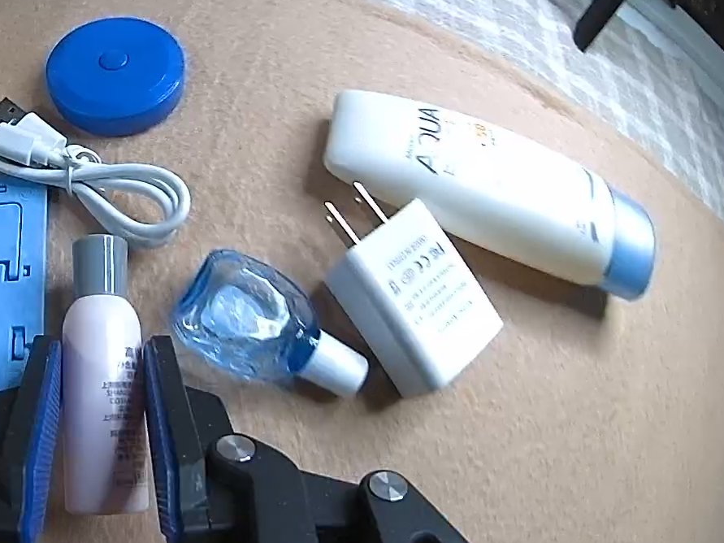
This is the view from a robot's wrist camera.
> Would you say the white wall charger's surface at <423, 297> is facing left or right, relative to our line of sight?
Right.
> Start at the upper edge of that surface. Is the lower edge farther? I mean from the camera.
No.
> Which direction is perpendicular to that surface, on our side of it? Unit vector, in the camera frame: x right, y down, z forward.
[0.35, -0.32, -0.88]
